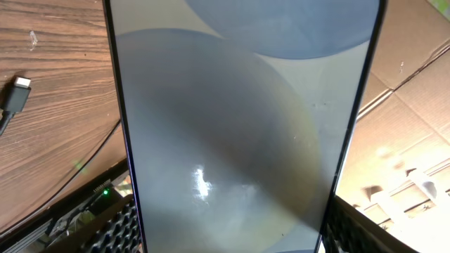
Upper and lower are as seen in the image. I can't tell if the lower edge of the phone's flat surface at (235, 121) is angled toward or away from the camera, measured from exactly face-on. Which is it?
Away.

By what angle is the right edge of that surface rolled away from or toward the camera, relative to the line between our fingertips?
Toward by 2°.

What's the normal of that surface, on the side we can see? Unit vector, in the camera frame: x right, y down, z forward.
[-0.04, 0.39, -0.92]

